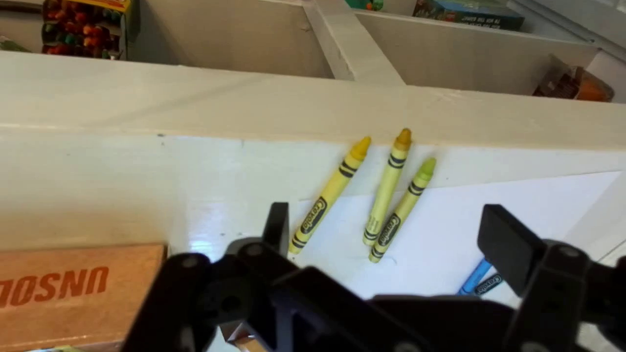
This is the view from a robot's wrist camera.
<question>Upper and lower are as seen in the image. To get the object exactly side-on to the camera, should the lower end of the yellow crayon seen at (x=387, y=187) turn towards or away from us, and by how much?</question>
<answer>Turn it towards us by 44 degrees.</answer>
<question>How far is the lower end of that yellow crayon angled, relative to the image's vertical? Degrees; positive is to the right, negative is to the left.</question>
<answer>-19</answer>
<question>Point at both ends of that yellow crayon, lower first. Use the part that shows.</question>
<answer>(x=367, y=245) and (x=407, y=128)</answer>
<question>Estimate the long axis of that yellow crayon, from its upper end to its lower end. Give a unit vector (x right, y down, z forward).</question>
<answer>(-0.10, 0.72, 0.68)</answer>
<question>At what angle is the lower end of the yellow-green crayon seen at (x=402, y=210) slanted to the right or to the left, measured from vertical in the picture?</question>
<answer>Left by 32 degrees.</answer>
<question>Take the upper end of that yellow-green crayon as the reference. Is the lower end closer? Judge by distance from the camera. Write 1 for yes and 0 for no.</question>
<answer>0</answer>
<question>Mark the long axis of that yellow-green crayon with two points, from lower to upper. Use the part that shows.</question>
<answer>(x=371, y=261) and (x=434, y=158)</answer>
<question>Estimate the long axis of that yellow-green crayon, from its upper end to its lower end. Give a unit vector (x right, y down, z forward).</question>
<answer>(-0.26, 0.74, 0.62)</answer>
